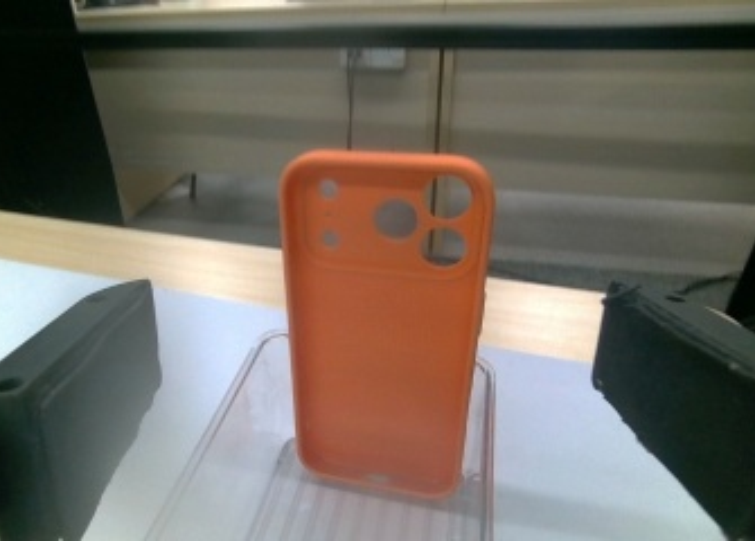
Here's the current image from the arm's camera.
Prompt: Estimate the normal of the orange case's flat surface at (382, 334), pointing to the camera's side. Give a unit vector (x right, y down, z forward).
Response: x=-0.15, y=0.40, z=-0.90

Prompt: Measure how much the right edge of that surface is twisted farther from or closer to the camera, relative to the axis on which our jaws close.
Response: Closer by 14 deg

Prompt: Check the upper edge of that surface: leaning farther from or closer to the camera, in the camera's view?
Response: Closer

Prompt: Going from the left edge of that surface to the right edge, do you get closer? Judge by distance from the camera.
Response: Yes

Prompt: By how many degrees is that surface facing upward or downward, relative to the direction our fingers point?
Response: Down by 6 deg

